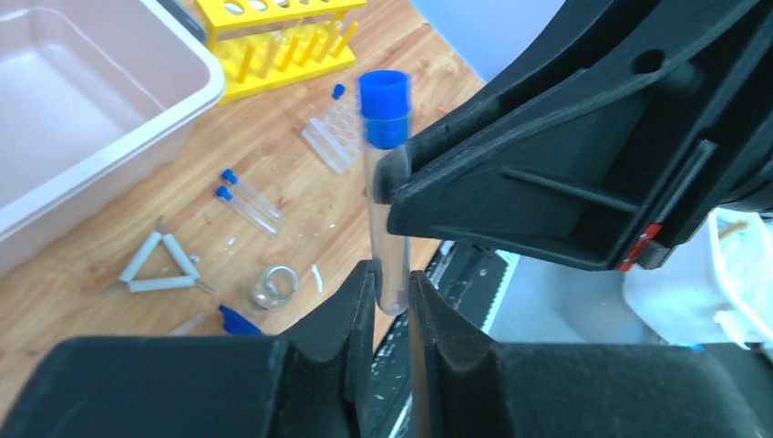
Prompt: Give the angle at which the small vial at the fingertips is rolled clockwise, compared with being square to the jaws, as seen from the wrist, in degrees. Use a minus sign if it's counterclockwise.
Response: -2

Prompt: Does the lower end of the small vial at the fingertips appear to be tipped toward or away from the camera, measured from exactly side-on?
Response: Away.

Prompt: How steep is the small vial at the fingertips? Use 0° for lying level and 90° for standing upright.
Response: 48°.

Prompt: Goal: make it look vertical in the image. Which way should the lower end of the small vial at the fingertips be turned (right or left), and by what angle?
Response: Turn it left by 2°.

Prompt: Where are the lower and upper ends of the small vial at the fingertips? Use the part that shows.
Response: 390,314 and 381,70

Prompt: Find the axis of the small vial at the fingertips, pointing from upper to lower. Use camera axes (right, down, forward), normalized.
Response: [0.03, 0.78, 0.63]

